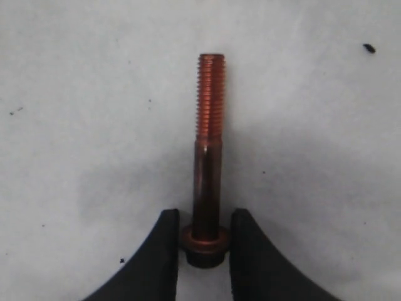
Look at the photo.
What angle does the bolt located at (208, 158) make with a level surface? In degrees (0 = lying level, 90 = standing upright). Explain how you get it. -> Ends: upper (214, 54); lower (203, 268)
Axis, lower to upper (right, down, forward): [0.04, -0.97, -0.23]
Up: [0.01, 0.31, -0.95]
Result: 5 deg
